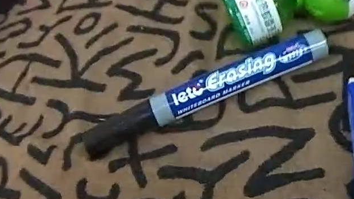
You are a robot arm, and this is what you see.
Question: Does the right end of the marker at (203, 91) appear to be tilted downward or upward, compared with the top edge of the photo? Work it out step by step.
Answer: Ends: right (327, 40); left (84, 146)
Result: up

